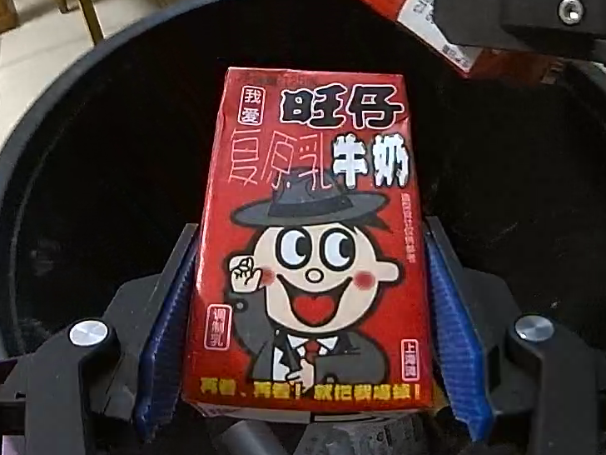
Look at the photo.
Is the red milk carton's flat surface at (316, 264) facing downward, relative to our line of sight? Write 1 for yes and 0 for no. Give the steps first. Normal (right, down, forward): x=-0.01, y=-0.47, z=-0.88
Result: 0
